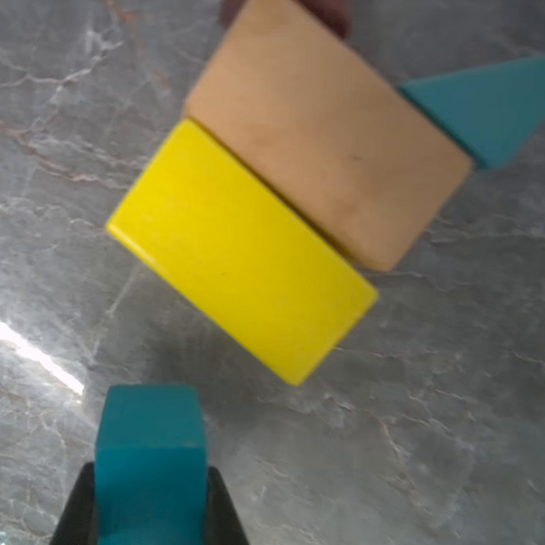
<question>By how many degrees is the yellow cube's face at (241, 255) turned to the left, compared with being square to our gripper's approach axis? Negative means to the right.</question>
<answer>1</answer>
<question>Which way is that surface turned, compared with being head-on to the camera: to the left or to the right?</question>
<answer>To the right</answer>
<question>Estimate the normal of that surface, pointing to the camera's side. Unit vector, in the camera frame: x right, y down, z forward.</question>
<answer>[0.31, 0.14, -0.94]</answer>
